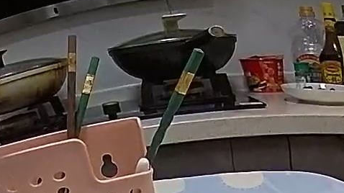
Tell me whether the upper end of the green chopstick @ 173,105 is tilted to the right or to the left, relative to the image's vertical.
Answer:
right
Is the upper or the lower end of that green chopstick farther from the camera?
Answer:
lower
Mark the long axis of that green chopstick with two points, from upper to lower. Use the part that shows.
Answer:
200,49 and 146,162
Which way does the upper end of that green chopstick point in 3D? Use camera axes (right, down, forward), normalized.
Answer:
(0.40, -0.87, -0.29)
